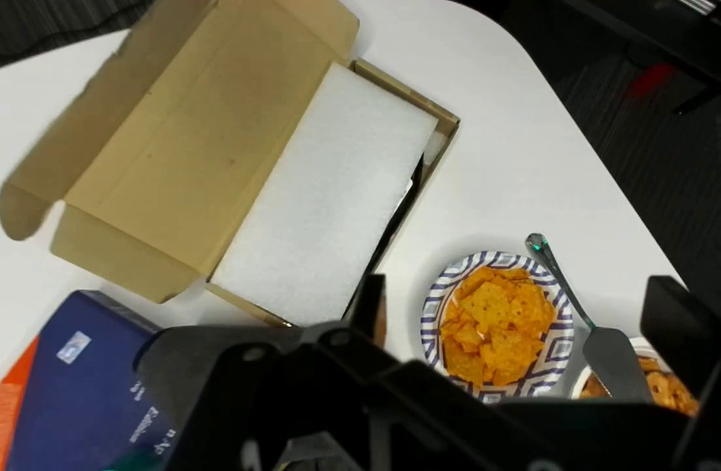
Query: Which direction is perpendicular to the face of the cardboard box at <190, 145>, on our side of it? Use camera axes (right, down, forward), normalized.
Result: x=0.29, y=-0.06, z=-0.95
